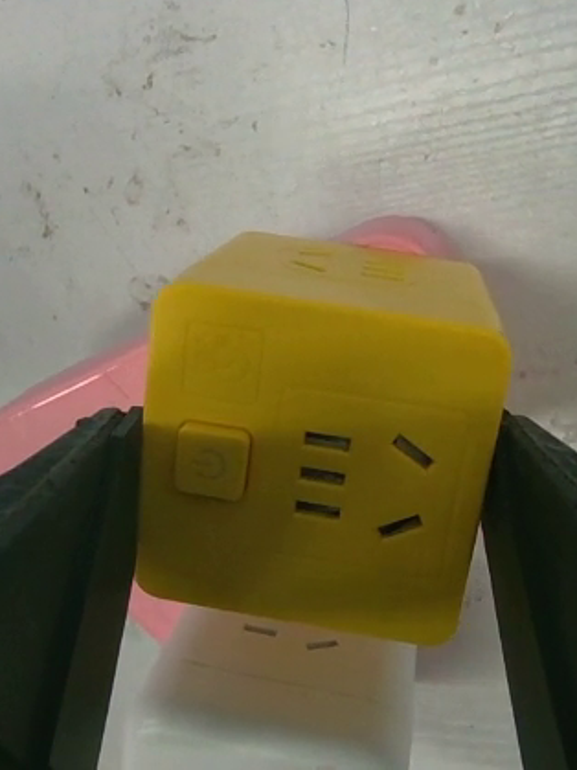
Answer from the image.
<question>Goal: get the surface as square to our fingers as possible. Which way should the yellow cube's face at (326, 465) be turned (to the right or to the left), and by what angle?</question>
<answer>Turn it 10° to the right</answer>
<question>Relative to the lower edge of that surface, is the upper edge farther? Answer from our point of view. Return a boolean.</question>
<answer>False</answer>
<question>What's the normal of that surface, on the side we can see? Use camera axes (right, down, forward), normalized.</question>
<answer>x=-0.17, y=0.26, z=-0.95</answer>
